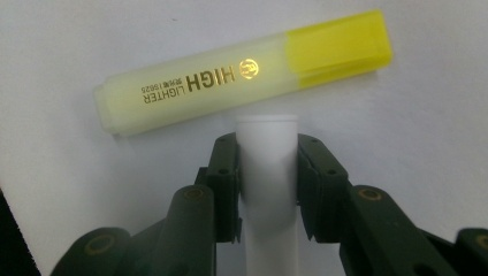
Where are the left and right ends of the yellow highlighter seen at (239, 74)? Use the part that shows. (97, 112) and (389, 35)
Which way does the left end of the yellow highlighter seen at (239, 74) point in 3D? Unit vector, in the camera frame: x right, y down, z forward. x=-0.97, y=0.26, z=-0.01
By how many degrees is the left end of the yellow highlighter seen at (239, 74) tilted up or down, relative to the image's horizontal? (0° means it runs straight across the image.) down by 15 degrees
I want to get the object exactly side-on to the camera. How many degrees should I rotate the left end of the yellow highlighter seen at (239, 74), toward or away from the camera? turn it away from the camera by 4 degrees
